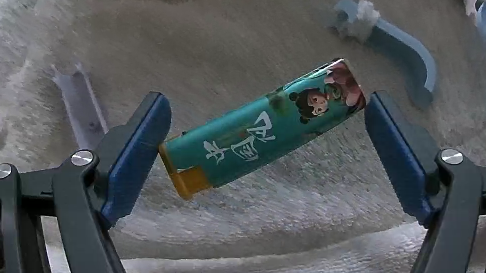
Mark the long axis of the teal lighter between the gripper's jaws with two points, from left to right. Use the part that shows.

(170, 177) and (354, 76)

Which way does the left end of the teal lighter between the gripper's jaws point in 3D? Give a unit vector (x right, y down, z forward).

x=-0.88, y=0.48, z=-0.01

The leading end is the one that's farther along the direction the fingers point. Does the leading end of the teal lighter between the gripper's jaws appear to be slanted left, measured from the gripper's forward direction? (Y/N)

N

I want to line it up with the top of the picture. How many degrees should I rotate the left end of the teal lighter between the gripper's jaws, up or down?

turn it 29 deg up

